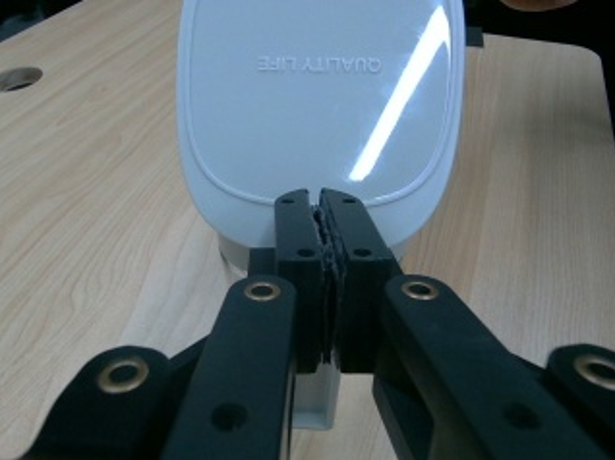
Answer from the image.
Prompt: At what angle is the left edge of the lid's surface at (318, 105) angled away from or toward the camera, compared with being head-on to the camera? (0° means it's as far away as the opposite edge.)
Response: 2° away

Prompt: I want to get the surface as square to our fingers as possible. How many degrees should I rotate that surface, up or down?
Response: turn it 18° down

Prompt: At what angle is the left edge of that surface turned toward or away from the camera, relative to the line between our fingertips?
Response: 6° away

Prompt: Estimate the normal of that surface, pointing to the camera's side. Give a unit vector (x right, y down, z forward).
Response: [-0.05, -0.02, -1.00]

